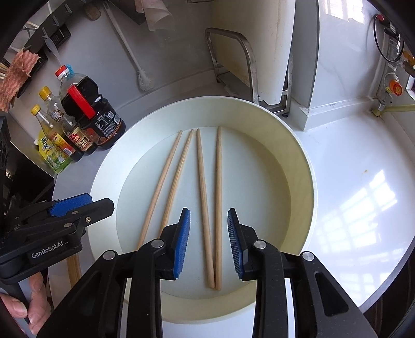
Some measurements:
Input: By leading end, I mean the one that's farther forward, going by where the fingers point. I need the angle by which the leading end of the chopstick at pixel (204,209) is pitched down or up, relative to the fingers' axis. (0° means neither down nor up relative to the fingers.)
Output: Up by 44°.
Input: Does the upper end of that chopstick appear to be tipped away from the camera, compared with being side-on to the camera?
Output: Yes.
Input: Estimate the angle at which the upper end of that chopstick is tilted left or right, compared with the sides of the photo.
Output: Left by 5°.
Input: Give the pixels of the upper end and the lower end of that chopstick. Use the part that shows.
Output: (198,128) and (212,288)
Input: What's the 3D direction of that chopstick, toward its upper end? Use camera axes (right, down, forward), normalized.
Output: [-0.09, -0.82, 0.56]
